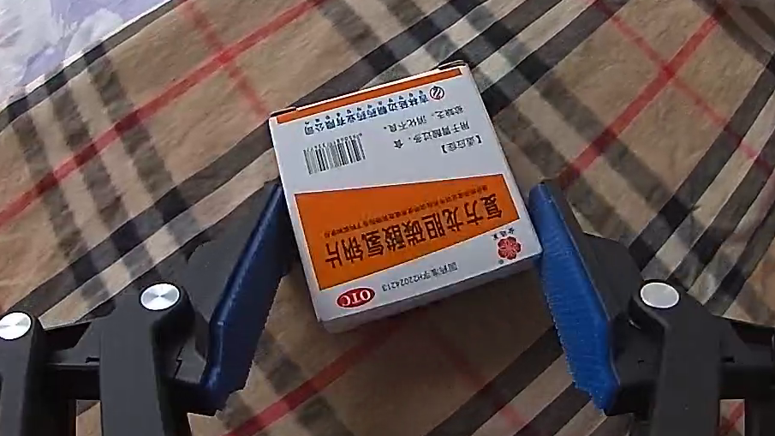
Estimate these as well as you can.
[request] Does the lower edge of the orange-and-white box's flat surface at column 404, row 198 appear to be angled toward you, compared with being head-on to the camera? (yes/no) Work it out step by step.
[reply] Normal (right, down, forward): x=-0.02, y=-0.22, z=-0.97
Result: Yes.
